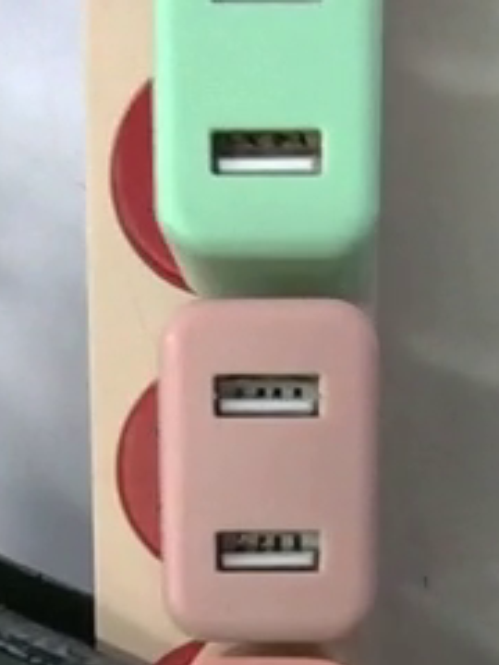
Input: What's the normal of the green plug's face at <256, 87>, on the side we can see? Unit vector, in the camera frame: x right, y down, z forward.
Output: x=-0.08, y=-0.16, z=-0.98
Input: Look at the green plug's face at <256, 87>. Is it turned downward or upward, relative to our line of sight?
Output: Up.
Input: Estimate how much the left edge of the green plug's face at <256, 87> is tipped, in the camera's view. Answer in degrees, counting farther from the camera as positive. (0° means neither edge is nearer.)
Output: 4
